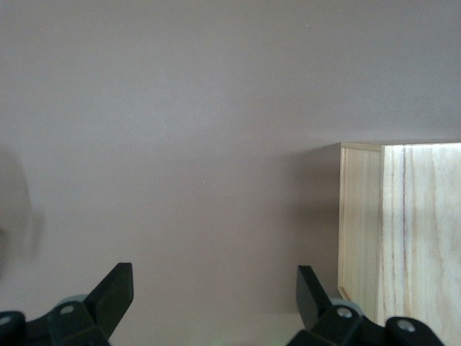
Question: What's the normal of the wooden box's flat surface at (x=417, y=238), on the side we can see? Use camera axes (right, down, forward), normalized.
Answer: [-0.07, 0.15, -0.99]

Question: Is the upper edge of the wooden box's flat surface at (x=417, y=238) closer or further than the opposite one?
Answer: closer

